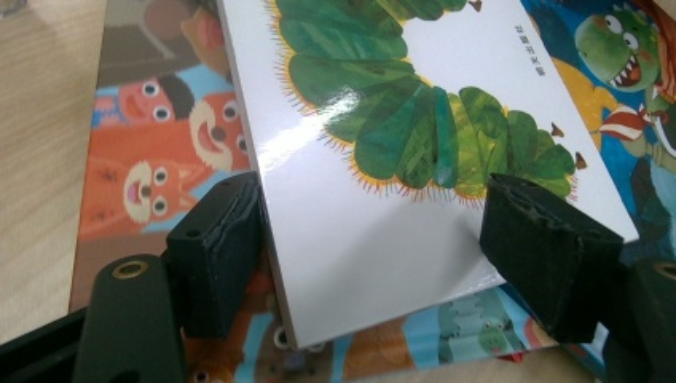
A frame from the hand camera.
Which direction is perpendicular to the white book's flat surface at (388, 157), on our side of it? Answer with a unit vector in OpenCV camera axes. x=0.21, y=-0.29, z=-0.93
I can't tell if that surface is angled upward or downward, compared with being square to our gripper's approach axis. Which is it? up
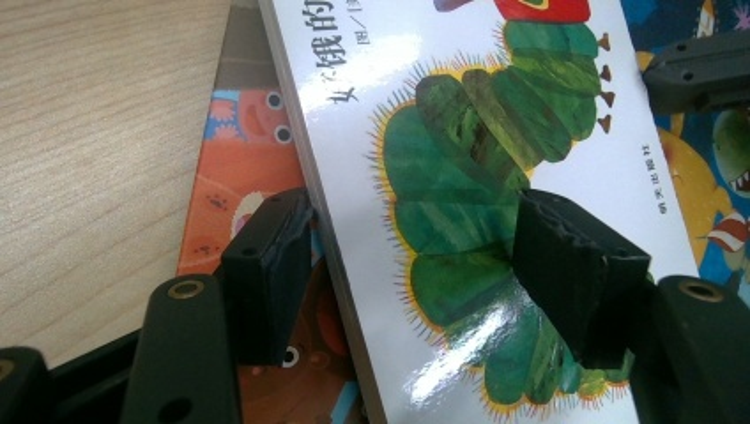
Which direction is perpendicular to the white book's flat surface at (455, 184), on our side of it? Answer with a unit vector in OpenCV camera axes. x=0.35, y=-0.10, z=-0.93
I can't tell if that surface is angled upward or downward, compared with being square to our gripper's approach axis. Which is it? up
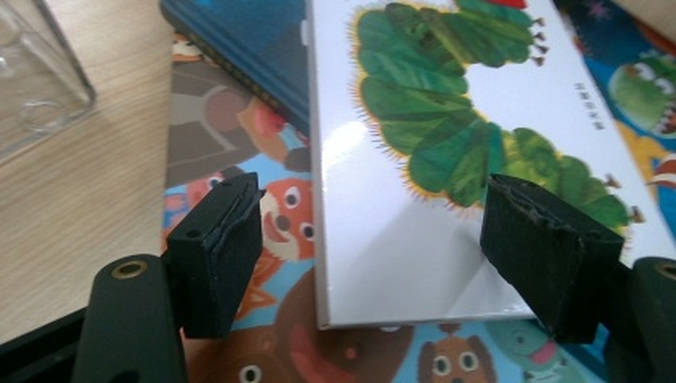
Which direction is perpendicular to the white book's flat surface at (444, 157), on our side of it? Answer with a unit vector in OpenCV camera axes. x=0.19, y=-0.41, z=-0.89
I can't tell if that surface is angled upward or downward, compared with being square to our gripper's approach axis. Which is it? up
